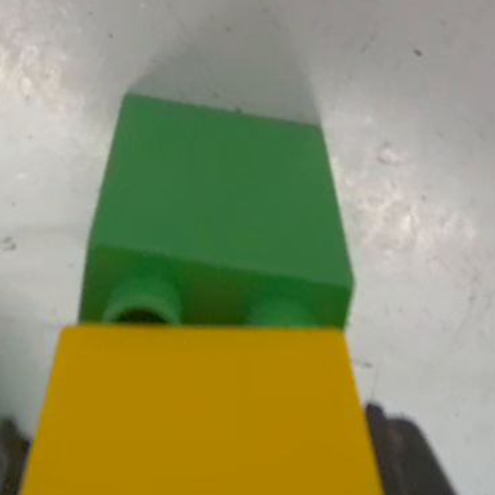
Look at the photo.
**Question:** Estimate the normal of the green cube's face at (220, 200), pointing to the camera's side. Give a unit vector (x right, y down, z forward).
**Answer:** [0.19, -0.75, -0.63]

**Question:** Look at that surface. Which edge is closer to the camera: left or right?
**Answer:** left

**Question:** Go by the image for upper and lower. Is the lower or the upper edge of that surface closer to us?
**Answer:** lower

